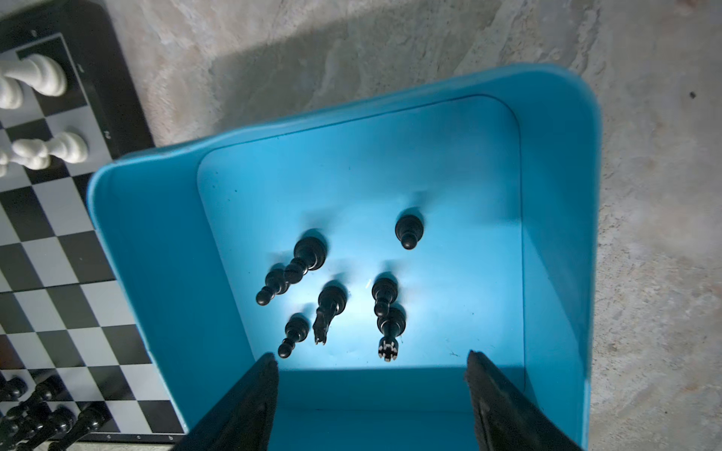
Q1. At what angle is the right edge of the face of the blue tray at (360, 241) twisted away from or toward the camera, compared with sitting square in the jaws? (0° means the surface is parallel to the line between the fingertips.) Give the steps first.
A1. Normal (right, down, forward): x=-0.17, y=0.29, z=-0.94
Line between the fingertips: x=1.00, y=0.00, z=-0.03
Result: Toward by 8 degrees.

